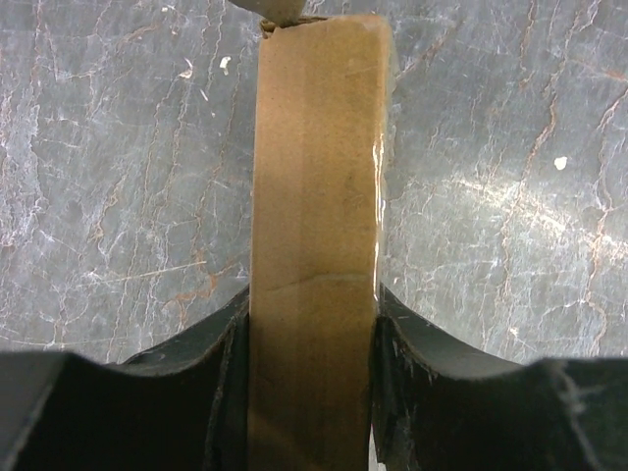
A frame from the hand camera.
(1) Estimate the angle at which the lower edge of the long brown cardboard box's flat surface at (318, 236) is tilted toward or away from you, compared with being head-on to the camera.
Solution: 3 degrees away from me
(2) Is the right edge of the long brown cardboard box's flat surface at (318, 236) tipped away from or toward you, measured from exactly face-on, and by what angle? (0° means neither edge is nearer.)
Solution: 6 degrees toward me
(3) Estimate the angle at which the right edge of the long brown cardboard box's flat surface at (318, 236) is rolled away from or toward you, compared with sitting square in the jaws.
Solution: 6 degrees toward me
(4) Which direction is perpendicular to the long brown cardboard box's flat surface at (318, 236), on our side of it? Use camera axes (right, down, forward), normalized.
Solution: (-0.12, 0.04, -0.99)
